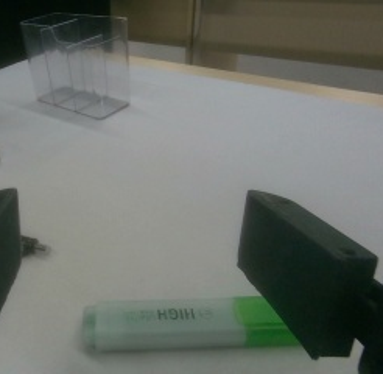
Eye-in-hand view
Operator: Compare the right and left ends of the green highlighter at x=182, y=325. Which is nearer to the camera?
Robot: left
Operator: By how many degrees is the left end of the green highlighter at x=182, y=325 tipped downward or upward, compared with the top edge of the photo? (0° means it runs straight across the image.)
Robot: 1 degree down
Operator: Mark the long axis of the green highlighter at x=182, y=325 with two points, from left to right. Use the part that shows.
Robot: x=81, y=327 and x=294, y=323
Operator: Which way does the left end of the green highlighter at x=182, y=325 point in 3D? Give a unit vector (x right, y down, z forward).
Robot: (-0.98, 0.04, -0.19)
